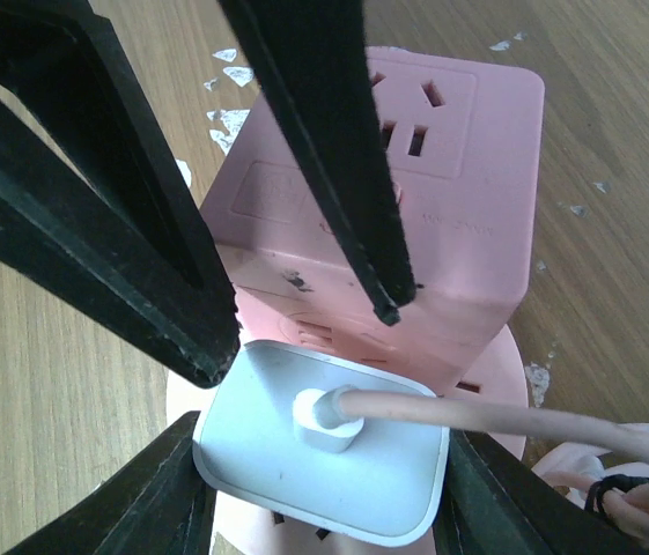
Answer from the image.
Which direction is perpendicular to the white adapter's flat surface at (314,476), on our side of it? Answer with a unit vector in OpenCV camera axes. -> x=-0.01, y=-0.49, z=-0.87
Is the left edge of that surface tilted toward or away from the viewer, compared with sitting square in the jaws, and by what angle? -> 1° away
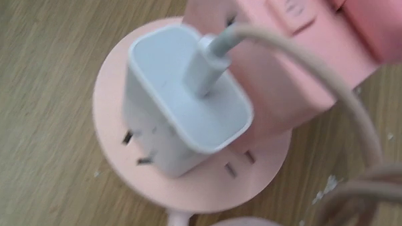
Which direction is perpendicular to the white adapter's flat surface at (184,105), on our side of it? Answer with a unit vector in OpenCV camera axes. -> x=0.25, y=-0.34, z=-0.90
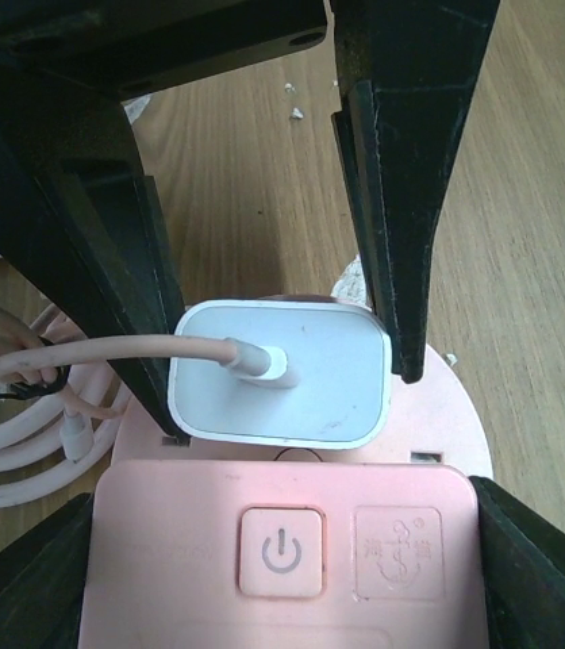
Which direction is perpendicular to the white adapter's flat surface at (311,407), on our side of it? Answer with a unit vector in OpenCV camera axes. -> x=-0.14, y=-0.21, z=-0.97
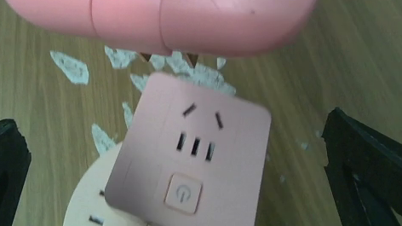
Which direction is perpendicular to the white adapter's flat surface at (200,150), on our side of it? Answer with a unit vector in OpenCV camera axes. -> x=0.18, y=-0.30, z=-0.94
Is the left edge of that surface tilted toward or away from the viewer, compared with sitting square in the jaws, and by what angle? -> 7° toward
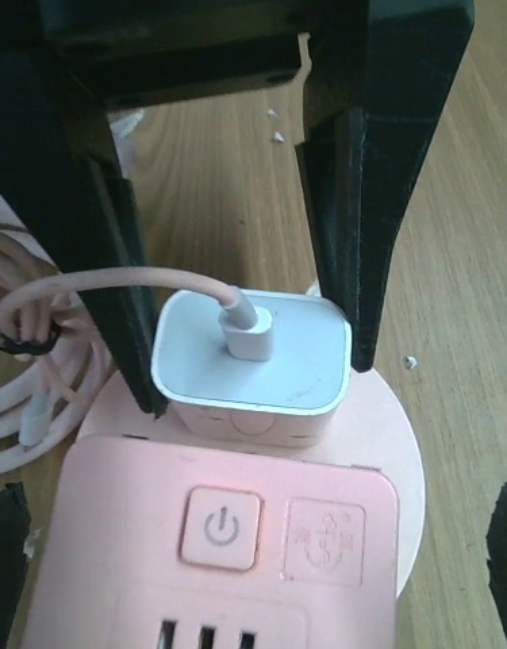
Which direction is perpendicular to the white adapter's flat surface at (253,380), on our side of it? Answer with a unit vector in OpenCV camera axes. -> x=-0.01, y=-0.35, z=-0.94
